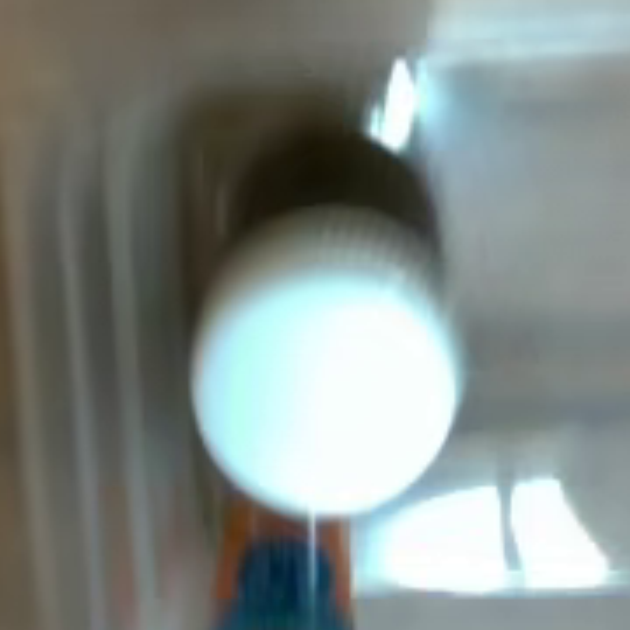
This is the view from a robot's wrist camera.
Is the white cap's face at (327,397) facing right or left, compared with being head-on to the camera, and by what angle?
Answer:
5° left.
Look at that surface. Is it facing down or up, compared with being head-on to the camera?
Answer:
Down.
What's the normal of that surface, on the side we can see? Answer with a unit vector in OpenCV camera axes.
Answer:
(-0.09, 0.30, -0.95)
